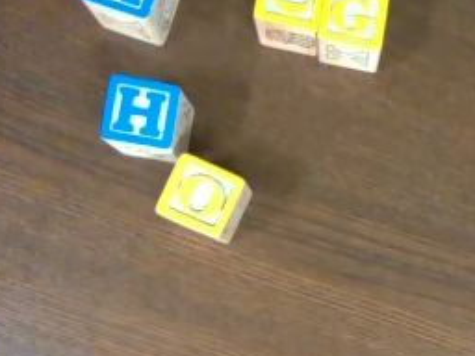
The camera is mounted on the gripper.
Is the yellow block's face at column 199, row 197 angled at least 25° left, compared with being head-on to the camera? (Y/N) N
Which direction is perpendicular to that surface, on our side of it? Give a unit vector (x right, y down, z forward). x=-0.18, y=-0.20, z=-0.96
